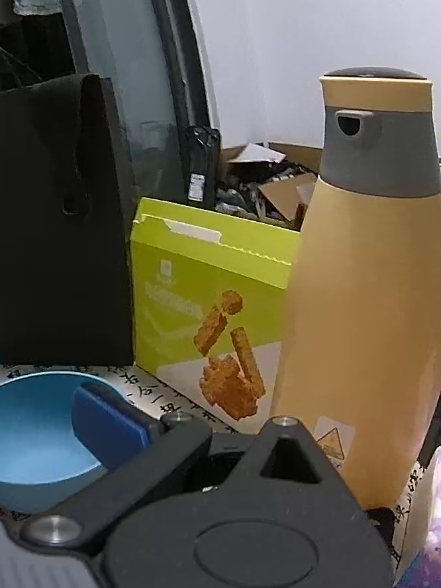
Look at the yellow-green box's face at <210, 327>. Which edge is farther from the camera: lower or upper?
the lower edge
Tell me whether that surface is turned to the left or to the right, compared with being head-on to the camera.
to the left
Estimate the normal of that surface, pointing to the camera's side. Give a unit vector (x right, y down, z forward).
x=-0.66, y=0.27, z=-0.70
